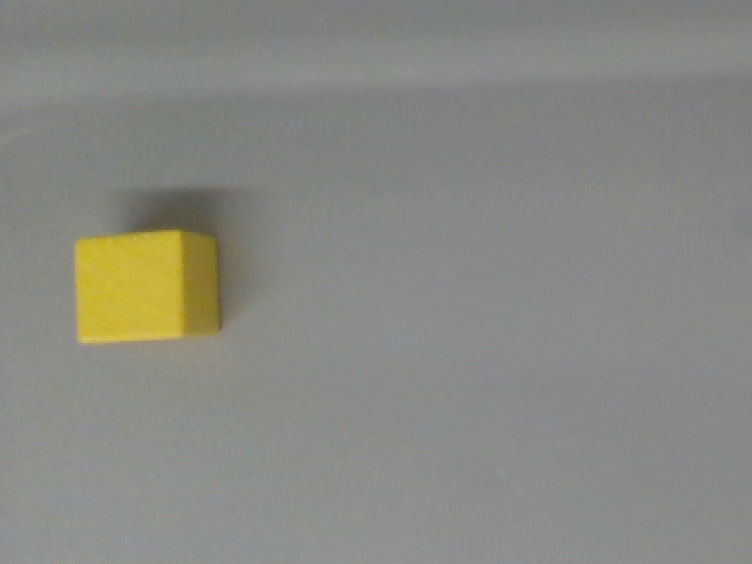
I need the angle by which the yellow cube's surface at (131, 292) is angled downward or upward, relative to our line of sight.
Up by 6 degrees.
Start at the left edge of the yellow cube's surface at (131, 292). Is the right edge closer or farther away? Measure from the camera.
Closer.
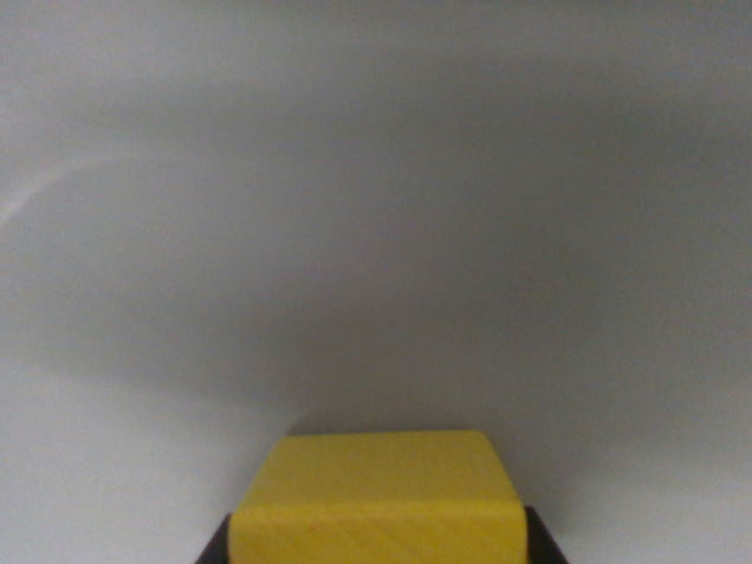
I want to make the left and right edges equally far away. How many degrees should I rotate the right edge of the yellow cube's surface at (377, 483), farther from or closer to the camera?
Turn it farther from the camera by 3 degrees.
